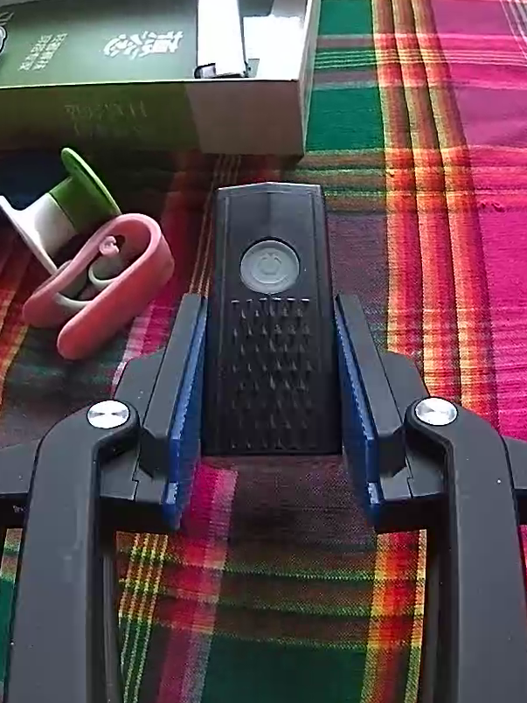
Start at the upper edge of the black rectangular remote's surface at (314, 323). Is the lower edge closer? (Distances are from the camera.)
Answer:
yep
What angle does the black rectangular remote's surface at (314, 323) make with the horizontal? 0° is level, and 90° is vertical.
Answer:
6 degrees
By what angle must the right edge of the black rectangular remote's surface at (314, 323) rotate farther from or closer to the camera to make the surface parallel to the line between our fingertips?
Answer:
turn it farther from the camera by 5 degrees
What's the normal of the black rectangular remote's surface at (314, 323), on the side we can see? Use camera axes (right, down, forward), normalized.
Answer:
(-0.08, -0.30, -0.95)
